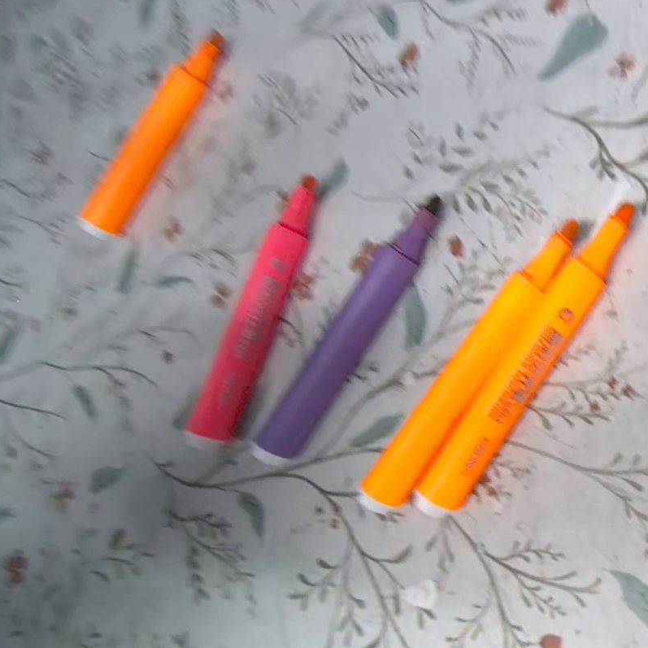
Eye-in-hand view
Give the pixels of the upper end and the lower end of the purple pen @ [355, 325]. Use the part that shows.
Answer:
[438, 198] and [267, 463]
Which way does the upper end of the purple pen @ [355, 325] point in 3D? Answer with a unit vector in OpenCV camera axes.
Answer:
(0.51, -0.83, -0.23)
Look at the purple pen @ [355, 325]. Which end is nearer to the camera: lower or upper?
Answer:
upper
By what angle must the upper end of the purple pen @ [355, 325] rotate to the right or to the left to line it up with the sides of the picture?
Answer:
turn it 33 deg left
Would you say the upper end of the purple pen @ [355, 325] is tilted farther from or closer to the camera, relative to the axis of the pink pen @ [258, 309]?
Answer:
closer
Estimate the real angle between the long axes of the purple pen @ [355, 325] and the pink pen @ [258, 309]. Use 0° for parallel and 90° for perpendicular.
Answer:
17 deg
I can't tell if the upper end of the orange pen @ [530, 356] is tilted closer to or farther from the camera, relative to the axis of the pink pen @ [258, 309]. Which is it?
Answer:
closer
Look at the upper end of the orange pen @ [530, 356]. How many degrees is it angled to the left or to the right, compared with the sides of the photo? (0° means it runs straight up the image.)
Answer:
34 deg right
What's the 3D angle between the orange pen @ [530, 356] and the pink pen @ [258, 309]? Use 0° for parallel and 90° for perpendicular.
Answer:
17 deg
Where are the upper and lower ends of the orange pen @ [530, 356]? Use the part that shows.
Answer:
[631, 205] and [425, 513]
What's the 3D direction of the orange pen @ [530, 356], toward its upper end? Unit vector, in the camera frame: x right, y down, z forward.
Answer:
(0.52, -0.83, -0.21)
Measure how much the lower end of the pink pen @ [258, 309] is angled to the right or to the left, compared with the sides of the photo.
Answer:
22 deg left
